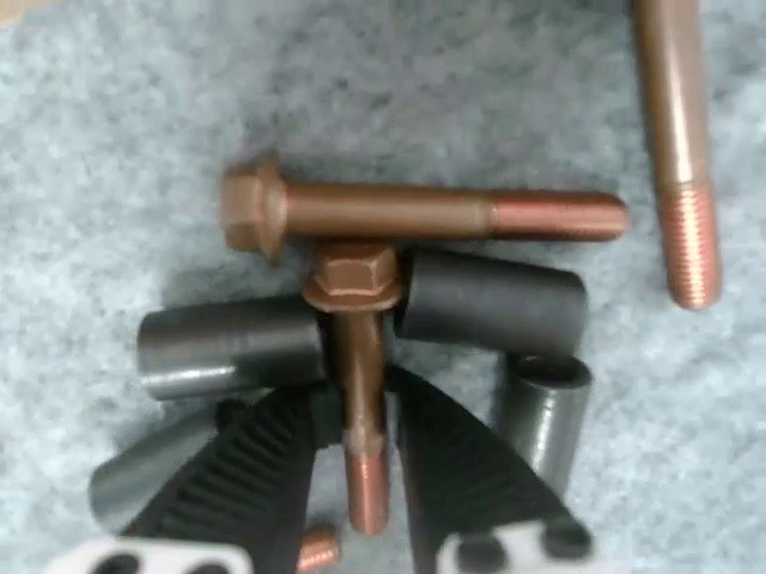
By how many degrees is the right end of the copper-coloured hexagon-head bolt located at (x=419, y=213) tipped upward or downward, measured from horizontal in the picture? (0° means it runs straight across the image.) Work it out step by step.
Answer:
Ends: right (x=629, y=216); left (x=220, y=209)
Result: down by 1 deg
